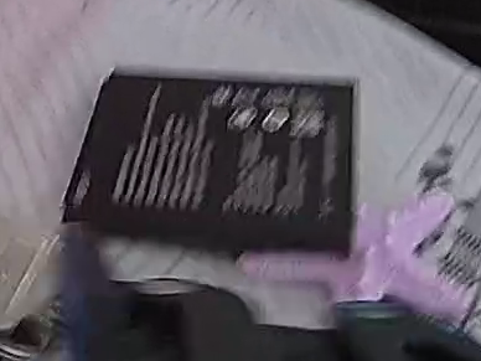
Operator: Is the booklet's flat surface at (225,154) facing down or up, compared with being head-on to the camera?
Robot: up
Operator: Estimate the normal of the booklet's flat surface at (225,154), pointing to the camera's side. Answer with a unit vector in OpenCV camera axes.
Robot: (0.06, -0.64, -0.76)
